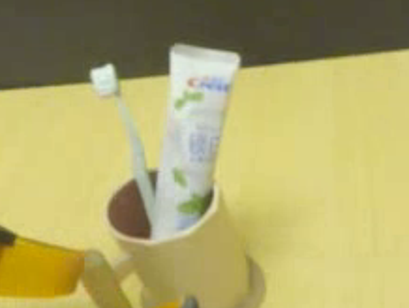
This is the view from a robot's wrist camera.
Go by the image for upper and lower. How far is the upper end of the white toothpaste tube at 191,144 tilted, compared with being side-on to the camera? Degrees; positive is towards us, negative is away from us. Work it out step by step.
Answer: Ends: upper 207,48; lower 178,240
Axis, lower to upper (right, down, forward): [0.13, -0.91, -0.38]
Result: 23
